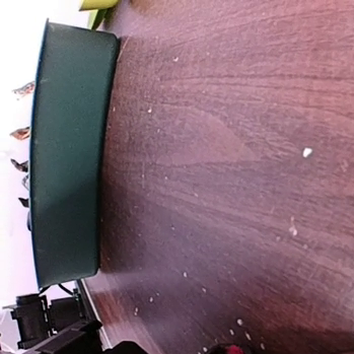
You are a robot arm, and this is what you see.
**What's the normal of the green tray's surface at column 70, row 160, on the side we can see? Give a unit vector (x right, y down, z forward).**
[0.48, 0.28, -0.83]

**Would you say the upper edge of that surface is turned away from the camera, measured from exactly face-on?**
No

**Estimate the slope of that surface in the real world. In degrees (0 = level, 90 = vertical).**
84°

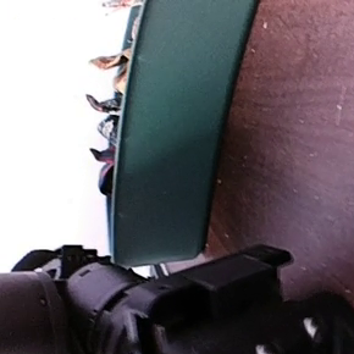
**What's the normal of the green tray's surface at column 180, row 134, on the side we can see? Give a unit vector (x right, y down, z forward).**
[0.26, 0.35, -0.90]

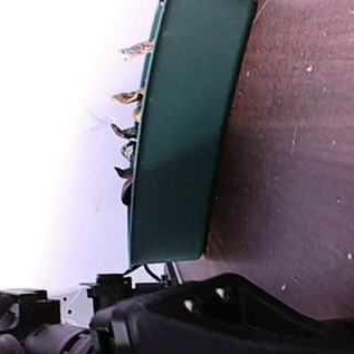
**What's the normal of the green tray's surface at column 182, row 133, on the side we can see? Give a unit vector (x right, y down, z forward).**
[0.23, 0.31, -0.92]

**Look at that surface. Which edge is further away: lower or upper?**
The lower edge

